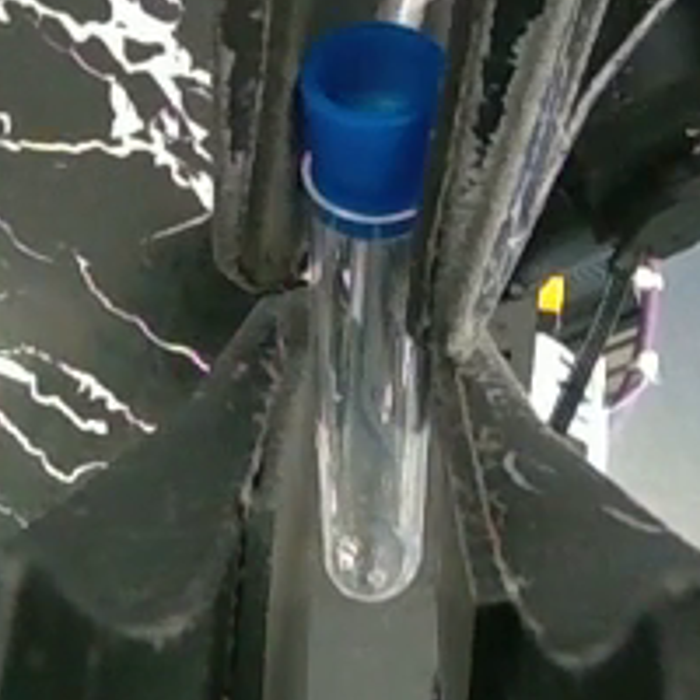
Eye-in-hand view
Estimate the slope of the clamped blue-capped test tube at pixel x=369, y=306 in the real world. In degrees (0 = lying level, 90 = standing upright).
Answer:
46 degrees
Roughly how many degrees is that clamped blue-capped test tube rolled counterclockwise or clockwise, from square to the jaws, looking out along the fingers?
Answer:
0 degrees
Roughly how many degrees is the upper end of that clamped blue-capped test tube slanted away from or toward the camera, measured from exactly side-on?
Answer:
Toward by 49 degrees
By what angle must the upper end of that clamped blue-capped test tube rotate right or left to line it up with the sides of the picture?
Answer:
Turn it right by 1 degree
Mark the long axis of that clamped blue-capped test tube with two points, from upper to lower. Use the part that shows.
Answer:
x=366, y=22 and x=372, y=600
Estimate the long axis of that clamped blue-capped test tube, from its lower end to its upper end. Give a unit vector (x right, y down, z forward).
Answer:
[-0.02, -0.67, -0.75]
